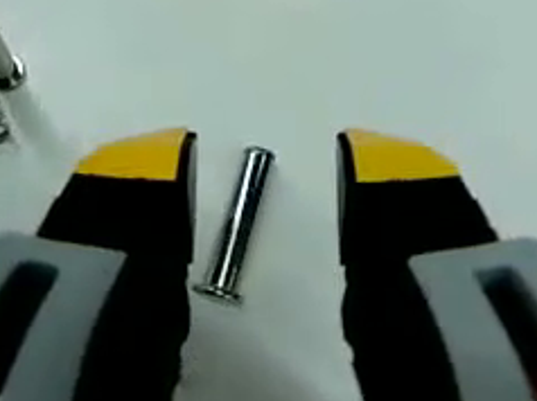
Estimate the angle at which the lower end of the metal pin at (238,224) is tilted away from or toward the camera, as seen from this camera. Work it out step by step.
Ends: lower (215,299); upper (260,147)
Axis, upper to lower (right, down, forward): x=-0.23, y=0.92, z=-0.32
Result: 15 deg toward.
